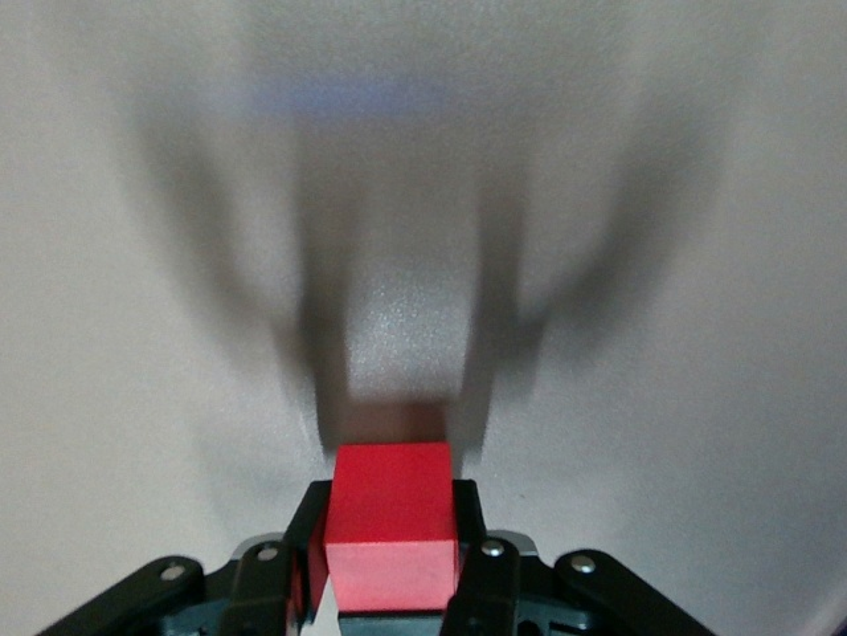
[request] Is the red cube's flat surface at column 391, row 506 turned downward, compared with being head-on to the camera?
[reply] no
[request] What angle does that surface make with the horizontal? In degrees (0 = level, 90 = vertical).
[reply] 89 deg
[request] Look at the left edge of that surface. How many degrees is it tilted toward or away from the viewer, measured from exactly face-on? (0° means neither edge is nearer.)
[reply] away by 5 deg
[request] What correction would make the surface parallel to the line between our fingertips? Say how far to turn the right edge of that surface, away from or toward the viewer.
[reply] turn it away from the viewer by 1 deg
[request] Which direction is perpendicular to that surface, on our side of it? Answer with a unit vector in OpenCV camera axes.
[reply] x=-0.02, y=-0.85, z=-0.52
